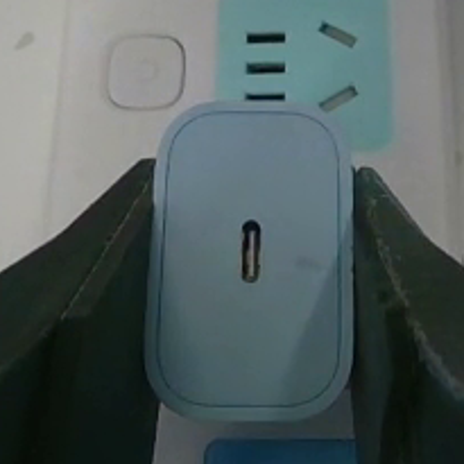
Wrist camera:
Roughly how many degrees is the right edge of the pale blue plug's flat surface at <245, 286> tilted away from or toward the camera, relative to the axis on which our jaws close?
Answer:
3° toward.
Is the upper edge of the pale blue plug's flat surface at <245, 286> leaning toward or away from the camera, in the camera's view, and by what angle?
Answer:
5° away.
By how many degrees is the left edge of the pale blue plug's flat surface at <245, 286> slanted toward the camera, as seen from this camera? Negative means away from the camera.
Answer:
-6
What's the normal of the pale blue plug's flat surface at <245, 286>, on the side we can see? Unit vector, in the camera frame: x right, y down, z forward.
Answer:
[-0.12, -0.15, -0.98]
